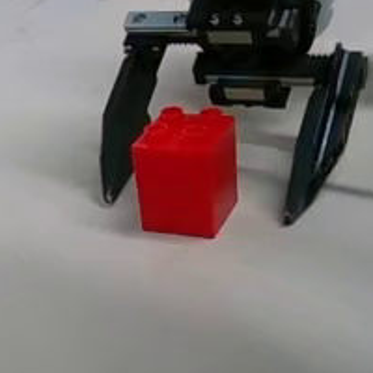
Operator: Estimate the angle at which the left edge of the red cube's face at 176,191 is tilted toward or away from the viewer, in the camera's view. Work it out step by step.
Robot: Normal (right, down, forward): x=-0.33, y=0.43, z=-0.84
Result: away by 22°
